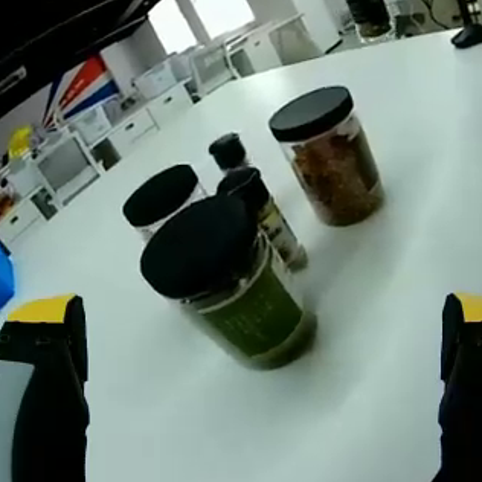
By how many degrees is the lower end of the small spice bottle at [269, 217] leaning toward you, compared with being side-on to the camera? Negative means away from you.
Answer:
-32
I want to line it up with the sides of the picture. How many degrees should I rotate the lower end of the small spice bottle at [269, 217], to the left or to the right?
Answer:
Turn it left by 34°.
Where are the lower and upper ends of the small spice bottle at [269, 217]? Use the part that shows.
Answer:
[302, 267] and [236, 166]
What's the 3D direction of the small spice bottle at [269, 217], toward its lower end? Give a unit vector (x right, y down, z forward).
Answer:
(0.51, 0.68, 0.53)
